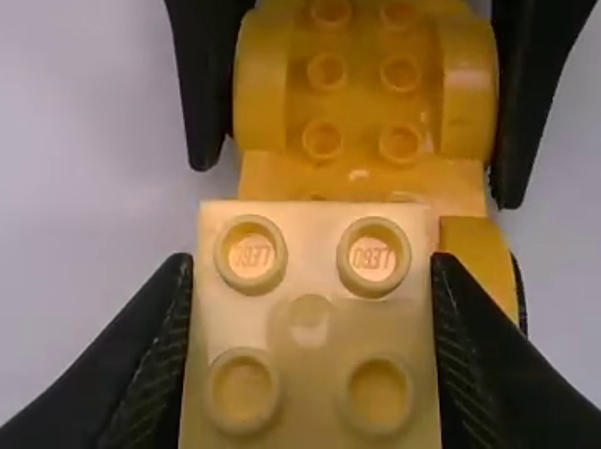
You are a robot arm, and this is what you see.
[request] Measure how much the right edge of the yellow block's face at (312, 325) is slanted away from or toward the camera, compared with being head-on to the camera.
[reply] 2° toward
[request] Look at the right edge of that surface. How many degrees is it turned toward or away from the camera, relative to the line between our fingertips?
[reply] 3° toward
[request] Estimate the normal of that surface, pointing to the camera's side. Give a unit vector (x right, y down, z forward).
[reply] x=-0.05, y=-0.13, z=-0.99
